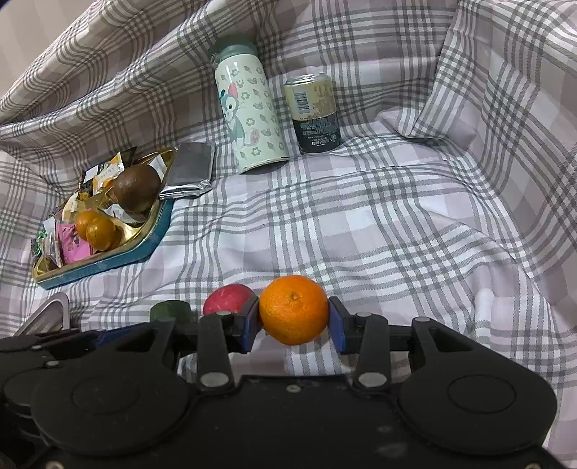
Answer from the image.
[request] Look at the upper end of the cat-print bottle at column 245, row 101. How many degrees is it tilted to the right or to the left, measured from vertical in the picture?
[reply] left by 14 deg
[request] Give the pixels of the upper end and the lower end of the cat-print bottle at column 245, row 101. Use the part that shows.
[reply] column 229, row 36 and column 262, row 166
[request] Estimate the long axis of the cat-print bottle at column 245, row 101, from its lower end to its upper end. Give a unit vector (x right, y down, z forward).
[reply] (-0.26, -0.96, -0.11)
